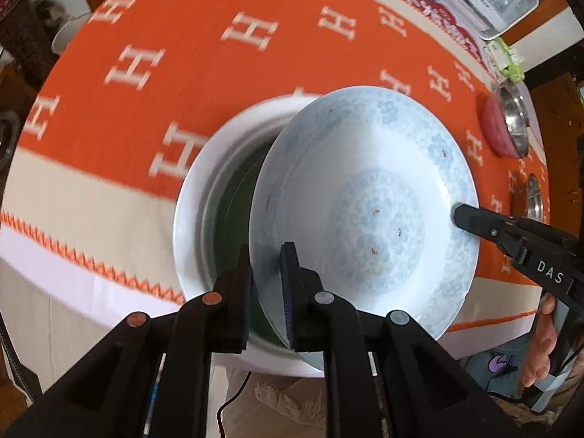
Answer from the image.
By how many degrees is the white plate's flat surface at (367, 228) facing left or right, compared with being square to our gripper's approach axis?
10° right

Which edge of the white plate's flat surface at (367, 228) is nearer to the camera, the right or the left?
the left edge

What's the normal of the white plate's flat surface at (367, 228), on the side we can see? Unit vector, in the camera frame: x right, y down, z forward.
x=0.29, y=-0.02, z=-0.96

